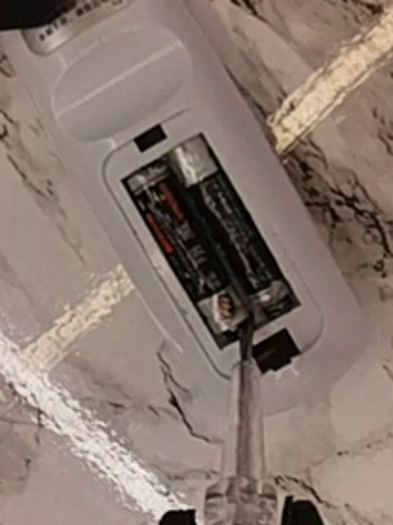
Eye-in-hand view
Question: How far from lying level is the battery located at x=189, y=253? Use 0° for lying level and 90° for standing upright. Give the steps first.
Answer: Ends: upper x=140, y=169; lower x=239, y=336
Axis, lower to upper (right, down, forward): (-0.51, -0.85, -0.10)
Up: (-0.06, 0.15, -0.99)
Result: 0 deg

